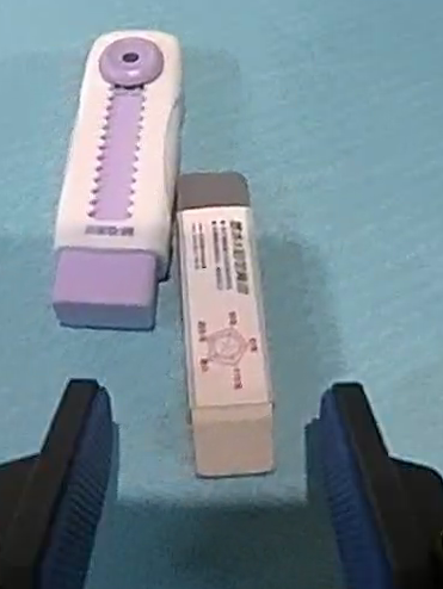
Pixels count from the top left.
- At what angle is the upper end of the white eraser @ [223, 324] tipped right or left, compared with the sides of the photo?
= left by 5°
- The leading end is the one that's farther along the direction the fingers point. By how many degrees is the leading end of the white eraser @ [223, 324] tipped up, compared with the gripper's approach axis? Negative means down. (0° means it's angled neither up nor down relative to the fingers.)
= 43
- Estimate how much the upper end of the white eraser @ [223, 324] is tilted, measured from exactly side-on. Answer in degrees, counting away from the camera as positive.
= 25
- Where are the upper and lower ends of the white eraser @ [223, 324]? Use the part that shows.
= [211, 172] and [236, 475]
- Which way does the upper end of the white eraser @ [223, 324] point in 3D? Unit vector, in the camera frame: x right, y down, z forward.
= (-0.07, -0.89, 0.44)
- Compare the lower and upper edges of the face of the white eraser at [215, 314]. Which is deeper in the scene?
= the upper edge
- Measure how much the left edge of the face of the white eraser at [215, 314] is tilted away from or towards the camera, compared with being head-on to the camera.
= towards the camera by 2°
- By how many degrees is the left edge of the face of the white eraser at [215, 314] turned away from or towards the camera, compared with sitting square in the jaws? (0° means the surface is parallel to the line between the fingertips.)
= towards the camera by 2°
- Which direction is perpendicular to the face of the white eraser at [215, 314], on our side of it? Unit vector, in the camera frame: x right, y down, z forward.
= (0.04, -0.46, -0.88)
